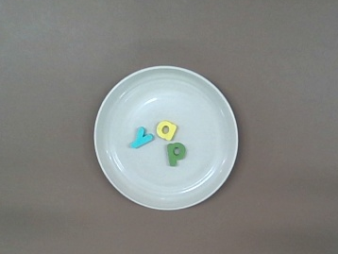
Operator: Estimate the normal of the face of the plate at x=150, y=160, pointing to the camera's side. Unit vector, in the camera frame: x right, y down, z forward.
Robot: (-0.09, 0.11, -0.99)
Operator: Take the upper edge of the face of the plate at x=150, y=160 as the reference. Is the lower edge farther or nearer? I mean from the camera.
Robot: farther
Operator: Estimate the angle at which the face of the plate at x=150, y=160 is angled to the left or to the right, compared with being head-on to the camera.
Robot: to the left by 8 degrees
